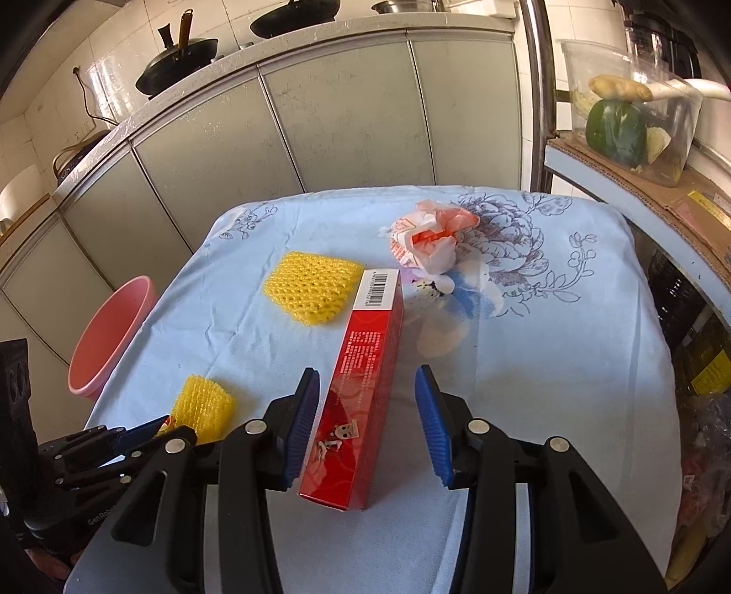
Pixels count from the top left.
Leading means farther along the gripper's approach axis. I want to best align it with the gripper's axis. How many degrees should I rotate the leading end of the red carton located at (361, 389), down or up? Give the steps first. Ends: upper (388, 267); lower (333, 508)
Axis, lower to upper (right, down, forward): (0.20, -0.76, 0.62)
Fingers: (0.00, -0.24, 0.97)
Result: Turn it down by 36°.
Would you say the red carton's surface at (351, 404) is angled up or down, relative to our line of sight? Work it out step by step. Normal (right, down, forward): (-0.21, -0.67, -0.71)
Result: Up.
